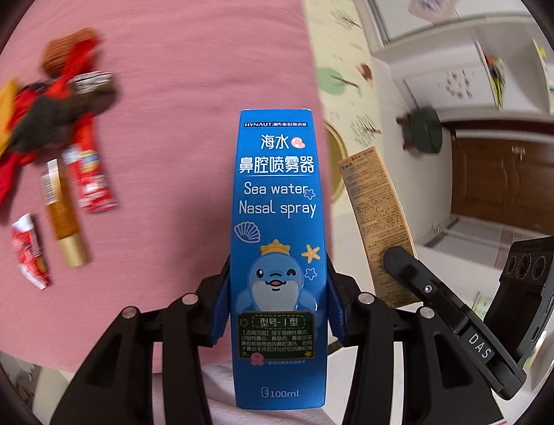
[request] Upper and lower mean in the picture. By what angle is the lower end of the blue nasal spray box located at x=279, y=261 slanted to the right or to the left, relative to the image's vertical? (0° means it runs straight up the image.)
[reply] 1° left
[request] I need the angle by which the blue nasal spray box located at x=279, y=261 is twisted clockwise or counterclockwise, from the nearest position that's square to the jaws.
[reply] 0°
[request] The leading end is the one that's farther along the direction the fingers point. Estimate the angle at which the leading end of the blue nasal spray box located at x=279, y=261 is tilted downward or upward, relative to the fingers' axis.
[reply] 58° up
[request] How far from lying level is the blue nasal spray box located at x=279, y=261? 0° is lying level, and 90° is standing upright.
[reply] 20°
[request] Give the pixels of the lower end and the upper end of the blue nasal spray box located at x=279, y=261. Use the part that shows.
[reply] x=278, y=411 and x=280, y=107
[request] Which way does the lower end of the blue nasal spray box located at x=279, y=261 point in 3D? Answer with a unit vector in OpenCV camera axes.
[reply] (-0.01, 0.97, -0.26)
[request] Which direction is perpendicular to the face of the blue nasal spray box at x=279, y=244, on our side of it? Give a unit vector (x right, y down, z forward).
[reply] (-0.01, -0.25, -0.97)
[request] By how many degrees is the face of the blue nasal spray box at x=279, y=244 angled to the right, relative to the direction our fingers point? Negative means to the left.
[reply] -1
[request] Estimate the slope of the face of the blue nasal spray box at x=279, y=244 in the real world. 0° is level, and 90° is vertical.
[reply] 35°
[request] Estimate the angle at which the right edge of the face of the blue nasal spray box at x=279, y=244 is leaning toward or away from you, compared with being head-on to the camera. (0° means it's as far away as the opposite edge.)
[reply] 0°
